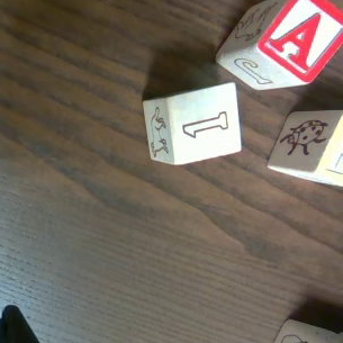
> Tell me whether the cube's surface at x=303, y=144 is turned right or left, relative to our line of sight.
Left.
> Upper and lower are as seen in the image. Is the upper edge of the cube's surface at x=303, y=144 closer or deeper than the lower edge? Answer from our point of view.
Deeper.
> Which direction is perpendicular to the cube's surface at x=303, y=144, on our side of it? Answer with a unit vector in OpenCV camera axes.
(-0.86, -0.26, -0.44)
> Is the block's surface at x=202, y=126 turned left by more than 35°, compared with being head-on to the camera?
No.
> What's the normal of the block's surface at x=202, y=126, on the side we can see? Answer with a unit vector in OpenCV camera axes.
(0.37, 0.16, -0.91)
